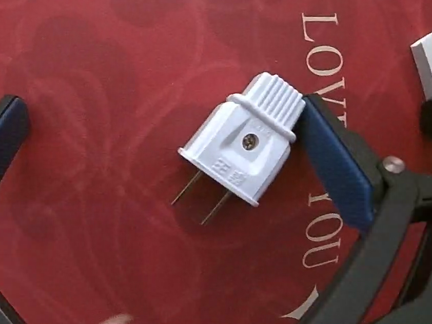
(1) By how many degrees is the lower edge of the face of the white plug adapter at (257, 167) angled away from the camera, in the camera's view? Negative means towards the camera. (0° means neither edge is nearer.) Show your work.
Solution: Normal (right, down, forward): [0.26, 0.13, -0.96]
Result: 9
